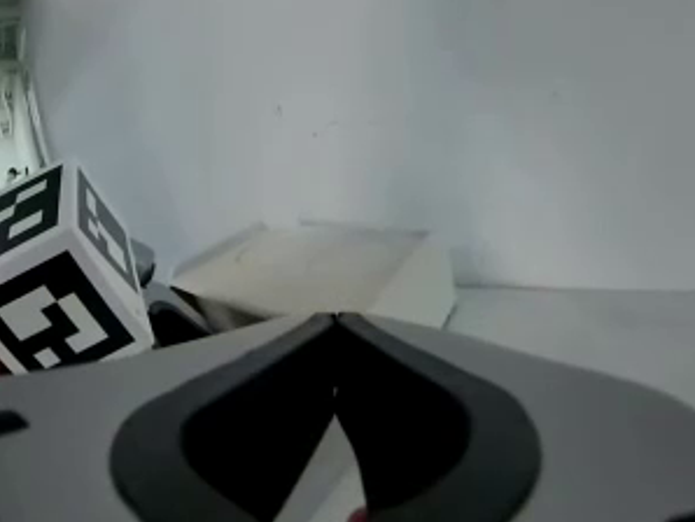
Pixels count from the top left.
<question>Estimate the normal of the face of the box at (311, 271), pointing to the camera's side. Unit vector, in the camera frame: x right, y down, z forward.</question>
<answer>x=-0.25, y=-0.85, z=-0.47</answer>
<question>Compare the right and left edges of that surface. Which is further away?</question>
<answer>the left edge</answer>
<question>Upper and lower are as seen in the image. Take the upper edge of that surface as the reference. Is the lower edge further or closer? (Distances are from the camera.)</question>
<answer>closer</answer>
